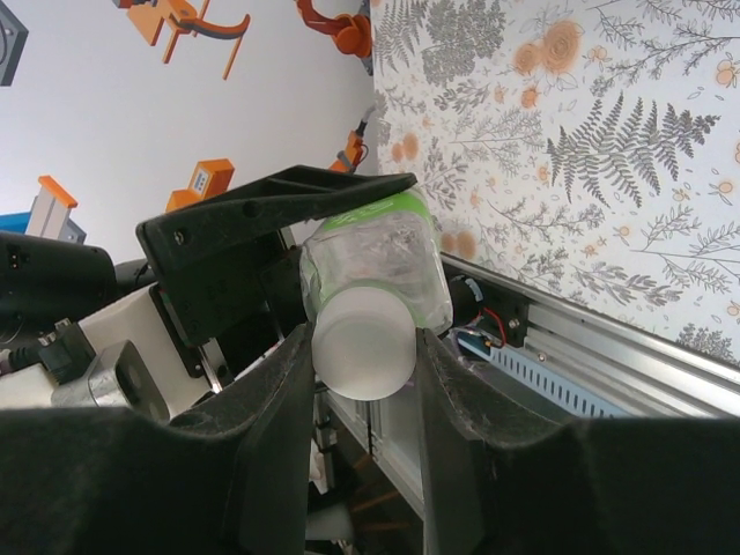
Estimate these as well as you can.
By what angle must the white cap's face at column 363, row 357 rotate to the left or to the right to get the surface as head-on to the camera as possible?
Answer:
turn it 6 degrees to the right
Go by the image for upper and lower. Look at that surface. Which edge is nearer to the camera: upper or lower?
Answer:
the upper edge
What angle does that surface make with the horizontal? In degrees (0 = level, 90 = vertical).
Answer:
57 degrees
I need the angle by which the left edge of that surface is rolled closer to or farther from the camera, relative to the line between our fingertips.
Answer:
4 degrees farther from the camera
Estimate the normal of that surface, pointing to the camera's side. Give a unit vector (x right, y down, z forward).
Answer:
(-0.07, 0.32, -0.94)
